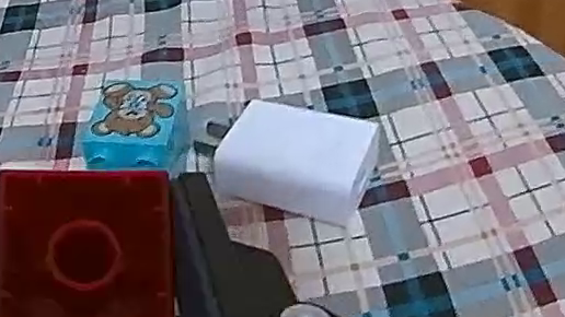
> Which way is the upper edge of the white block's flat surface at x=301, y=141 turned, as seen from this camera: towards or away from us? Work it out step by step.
Normal (right, down, forward): (-0.02, -0.73, -0.68)
Result: Away
